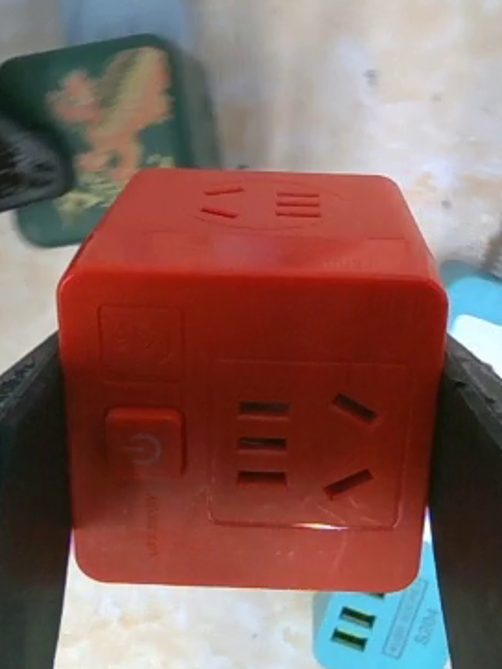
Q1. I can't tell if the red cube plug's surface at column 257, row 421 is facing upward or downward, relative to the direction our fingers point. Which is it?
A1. up

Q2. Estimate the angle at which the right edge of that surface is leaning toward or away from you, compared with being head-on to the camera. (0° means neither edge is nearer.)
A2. toward by 2°

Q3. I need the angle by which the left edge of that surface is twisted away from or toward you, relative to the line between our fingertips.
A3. 0°

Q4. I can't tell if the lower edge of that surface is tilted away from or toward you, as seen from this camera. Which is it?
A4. away

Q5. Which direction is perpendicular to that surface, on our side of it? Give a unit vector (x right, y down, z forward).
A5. (-0.03, 0.44, -0.90)

